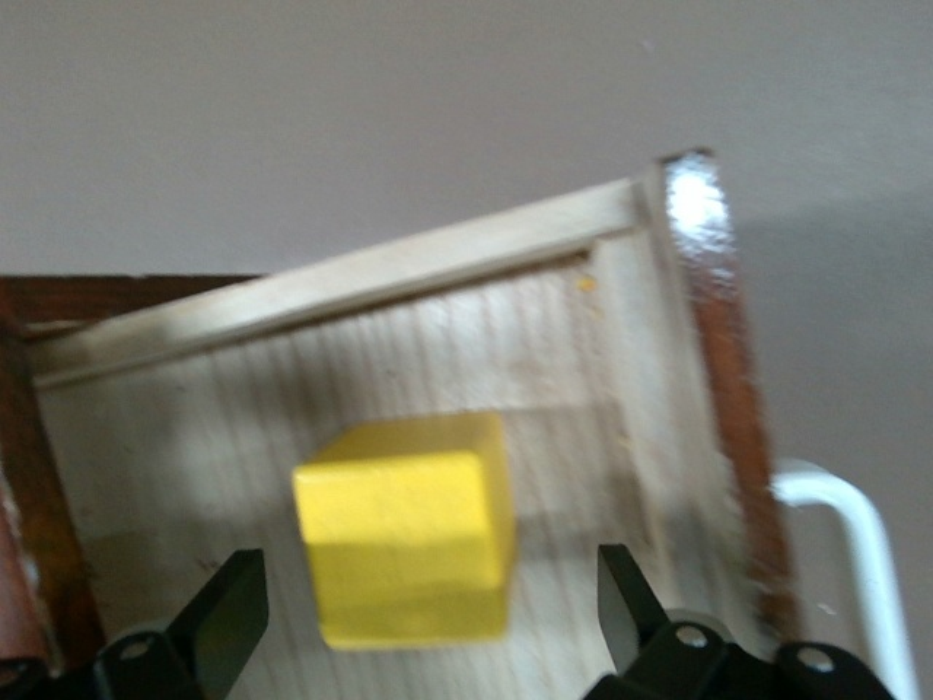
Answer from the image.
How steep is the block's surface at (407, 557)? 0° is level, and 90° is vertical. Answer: 2°
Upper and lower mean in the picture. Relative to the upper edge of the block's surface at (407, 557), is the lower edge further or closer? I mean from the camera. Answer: further
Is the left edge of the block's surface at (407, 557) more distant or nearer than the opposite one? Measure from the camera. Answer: more distant
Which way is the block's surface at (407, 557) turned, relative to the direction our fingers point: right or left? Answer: left
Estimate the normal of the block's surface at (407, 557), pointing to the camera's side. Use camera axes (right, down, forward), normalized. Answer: [-0.20, 0.10, -0.98]
